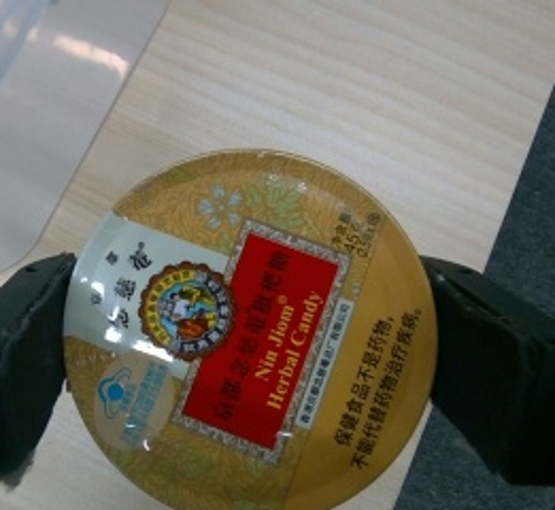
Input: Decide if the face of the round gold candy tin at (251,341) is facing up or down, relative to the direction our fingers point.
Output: up
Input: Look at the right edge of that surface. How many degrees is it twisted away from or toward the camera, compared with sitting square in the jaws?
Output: toward by 3 degrees
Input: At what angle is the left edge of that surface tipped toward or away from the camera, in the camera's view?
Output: toward by 4 degrees
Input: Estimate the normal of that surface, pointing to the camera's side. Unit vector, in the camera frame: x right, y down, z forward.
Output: [0.12, -0.03, -0.99]
